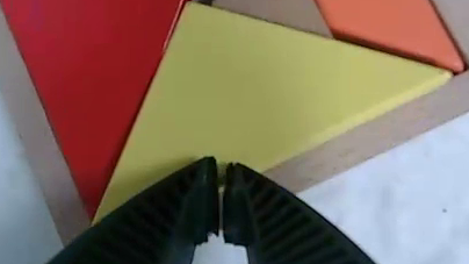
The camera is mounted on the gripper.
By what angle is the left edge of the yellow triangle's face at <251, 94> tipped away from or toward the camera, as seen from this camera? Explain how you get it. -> Normal (right, down, forward): (-0.11, -0.06, -0.99)
Result: 5° away
